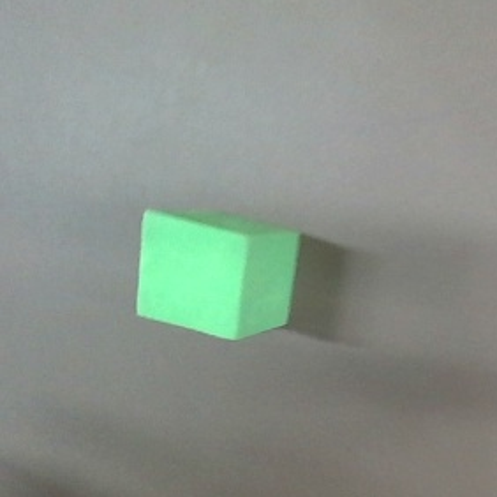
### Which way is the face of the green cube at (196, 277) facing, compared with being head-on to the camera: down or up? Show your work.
Normal (right, down, forward): x=-0.48, y=0.09, z=-0.88
Result: down

